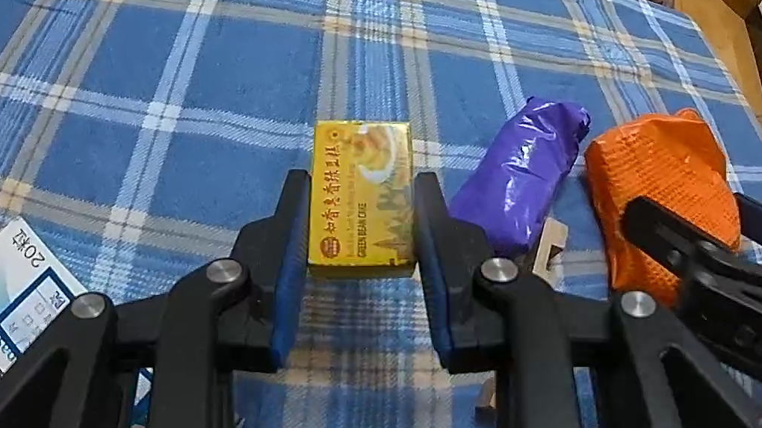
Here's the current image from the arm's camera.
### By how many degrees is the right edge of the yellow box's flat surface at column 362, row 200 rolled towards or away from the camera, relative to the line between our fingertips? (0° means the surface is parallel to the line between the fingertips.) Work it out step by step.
Normal (right, down, forward): [0.05, -0.30, -0.95]
Line between the fingertips: [1.00, 0.00, 0.04]
Result: 1 degree away

